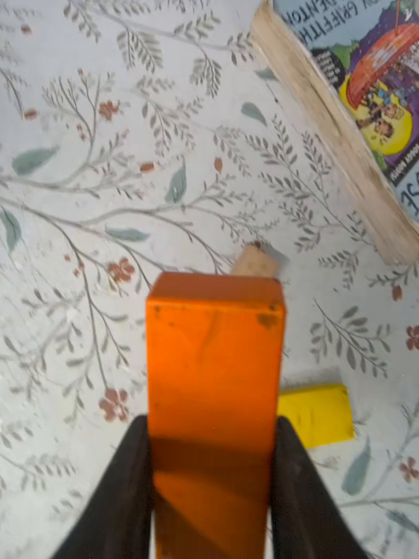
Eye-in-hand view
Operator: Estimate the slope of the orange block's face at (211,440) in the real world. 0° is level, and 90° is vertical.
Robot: 26 degrees
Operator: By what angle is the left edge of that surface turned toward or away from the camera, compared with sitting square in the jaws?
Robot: away by 1 degree
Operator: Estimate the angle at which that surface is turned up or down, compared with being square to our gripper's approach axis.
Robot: up by 14 degrees
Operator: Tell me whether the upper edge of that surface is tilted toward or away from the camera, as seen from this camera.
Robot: toward
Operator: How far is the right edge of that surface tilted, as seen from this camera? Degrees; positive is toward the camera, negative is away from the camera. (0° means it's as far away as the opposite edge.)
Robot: 2
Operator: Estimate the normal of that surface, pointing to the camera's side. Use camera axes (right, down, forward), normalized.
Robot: [-0.03, 0.32, -0.95]
